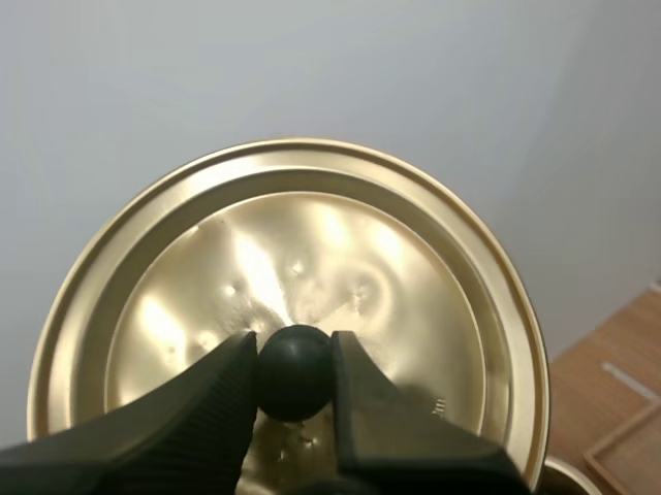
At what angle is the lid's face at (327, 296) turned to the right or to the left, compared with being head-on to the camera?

left by 2°

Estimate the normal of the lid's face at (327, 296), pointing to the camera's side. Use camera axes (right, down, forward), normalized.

[-0.03, -0.22, -0.97]

